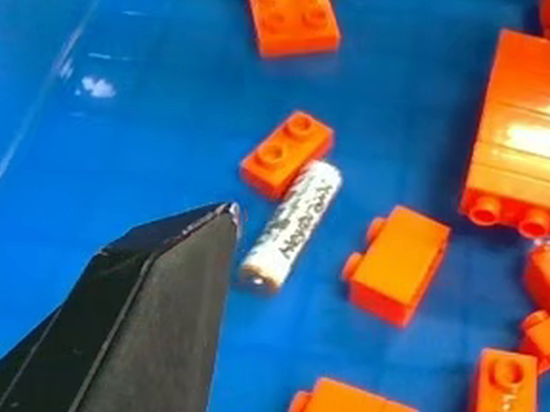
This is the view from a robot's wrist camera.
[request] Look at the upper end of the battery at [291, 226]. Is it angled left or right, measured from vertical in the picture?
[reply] Right
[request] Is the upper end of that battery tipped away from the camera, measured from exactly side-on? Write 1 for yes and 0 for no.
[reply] 1
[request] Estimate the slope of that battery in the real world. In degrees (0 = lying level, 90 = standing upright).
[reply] 2 deg
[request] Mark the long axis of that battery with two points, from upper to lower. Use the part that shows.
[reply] [330, 163] and [251, 290]
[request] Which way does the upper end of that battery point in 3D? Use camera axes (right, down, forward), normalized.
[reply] [0.45, -0.70, 0.55]
